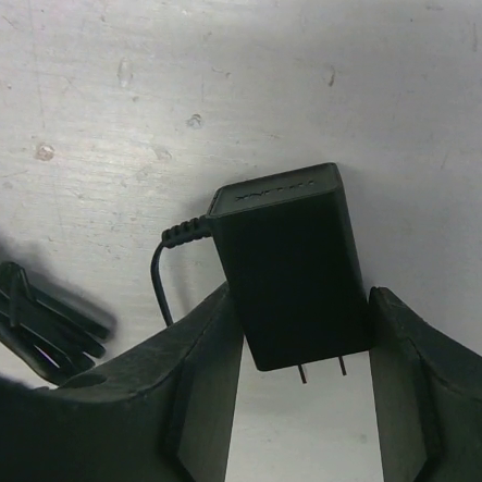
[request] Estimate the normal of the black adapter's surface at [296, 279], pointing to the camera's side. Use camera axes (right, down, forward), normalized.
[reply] (-0.10, 0.45, -0.89)
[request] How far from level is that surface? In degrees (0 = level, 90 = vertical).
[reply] 2°
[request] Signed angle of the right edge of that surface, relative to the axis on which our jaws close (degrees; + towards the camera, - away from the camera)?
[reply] -2
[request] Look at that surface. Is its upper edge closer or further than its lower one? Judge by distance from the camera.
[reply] closer
